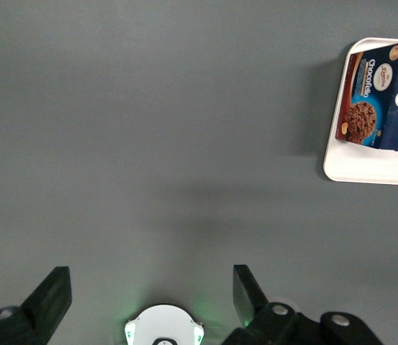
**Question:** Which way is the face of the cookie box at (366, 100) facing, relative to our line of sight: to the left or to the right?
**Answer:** Left

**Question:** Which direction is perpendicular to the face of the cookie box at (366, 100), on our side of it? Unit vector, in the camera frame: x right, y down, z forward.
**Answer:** [-0.99, -0.01, -0.16]

